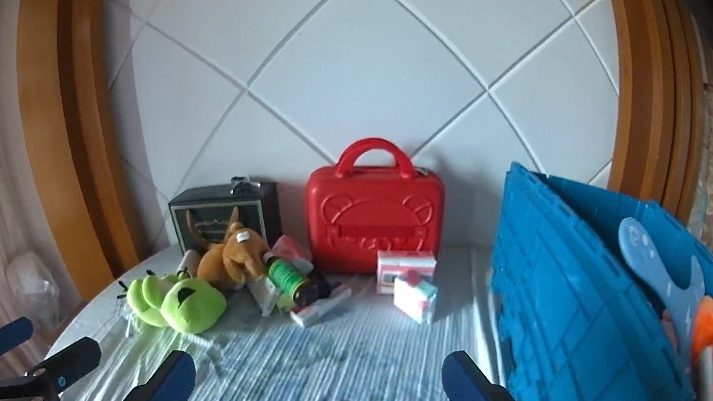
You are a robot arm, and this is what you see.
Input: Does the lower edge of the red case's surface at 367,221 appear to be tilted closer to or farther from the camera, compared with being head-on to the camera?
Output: farther from the camera
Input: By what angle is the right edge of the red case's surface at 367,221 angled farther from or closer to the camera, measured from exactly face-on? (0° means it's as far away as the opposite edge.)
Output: 0 degrees
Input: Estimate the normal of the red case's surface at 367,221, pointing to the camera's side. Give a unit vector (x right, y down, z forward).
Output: x=-0.04, y=0.29, z=-0.96
